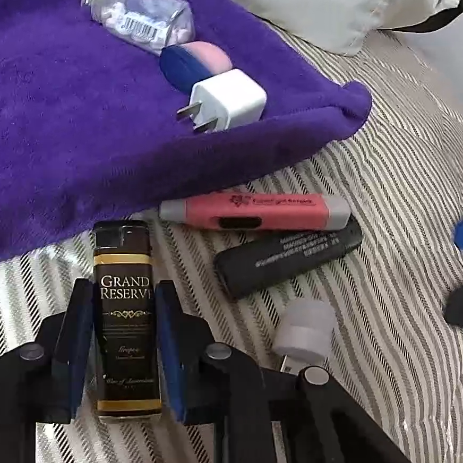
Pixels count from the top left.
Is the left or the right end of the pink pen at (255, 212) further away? The right end
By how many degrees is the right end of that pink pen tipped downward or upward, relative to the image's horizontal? 0 degrees
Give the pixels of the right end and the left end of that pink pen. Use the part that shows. (350, 212) and (159, 211)
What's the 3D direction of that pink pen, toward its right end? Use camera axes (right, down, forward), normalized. [0.99, 0.01, 0.17]
